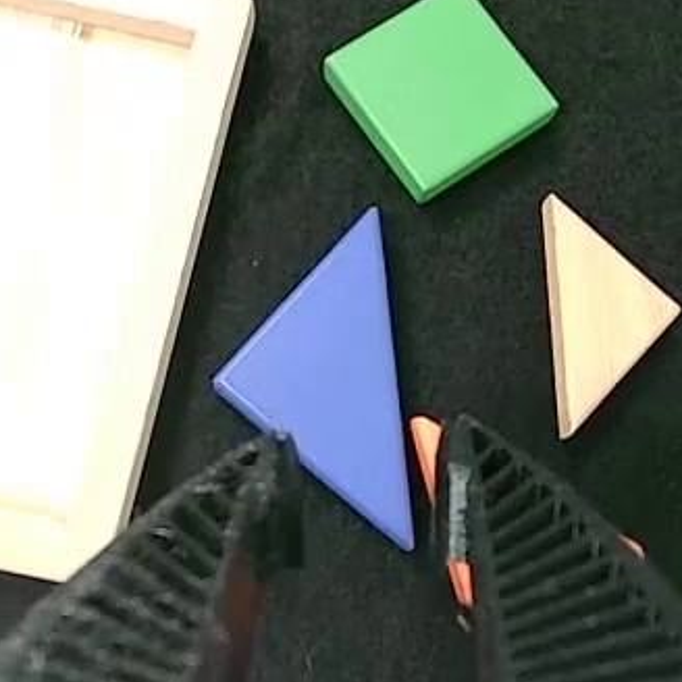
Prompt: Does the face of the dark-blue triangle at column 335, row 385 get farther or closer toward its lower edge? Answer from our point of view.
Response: closer

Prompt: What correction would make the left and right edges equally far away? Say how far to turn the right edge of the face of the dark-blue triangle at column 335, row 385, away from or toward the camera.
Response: turn it toward the camera by 3 degrees

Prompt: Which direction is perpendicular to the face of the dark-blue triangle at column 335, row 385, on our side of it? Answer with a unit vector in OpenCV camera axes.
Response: [0.05, -0.25, -0.97]

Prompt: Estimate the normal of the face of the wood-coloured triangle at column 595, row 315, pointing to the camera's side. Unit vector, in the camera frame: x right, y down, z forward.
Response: [0.04, -0.20, -0.98]

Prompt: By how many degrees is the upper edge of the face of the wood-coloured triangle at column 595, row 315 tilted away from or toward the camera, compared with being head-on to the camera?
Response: away by 14 degrees

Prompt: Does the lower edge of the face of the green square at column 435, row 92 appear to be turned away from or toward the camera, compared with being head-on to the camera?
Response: toward

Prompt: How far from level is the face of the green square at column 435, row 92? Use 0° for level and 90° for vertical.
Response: 1 degree

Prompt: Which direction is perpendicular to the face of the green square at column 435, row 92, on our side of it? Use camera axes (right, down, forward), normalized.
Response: [0.03, -0.23, -0.97]

